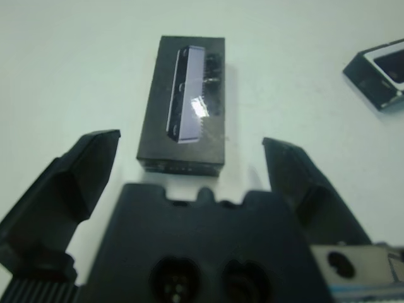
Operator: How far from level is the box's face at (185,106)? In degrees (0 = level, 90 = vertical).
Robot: 2°
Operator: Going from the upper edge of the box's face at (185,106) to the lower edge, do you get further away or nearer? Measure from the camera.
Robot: nearer
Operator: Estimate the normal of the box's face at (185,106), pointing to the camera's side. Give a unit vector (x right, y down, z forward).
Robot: (0.03, -0.38, -0.92)
